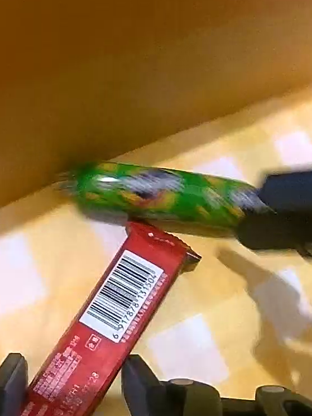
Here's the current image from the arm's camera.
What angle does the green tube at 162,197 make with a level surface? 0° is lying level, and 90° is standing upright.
2 degrees
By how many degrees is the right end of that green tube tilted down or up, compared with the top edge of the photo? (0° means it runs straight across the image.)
10 degrees down
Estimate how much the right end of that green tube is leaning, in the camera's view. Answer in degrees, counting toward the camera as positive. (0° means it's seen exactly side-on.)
-10
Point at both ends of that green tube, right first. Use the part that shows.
260,217 and 62,180
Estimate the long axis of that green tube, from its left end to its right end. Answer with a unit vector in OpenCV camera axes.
[0.97, 0.17, 0.15]
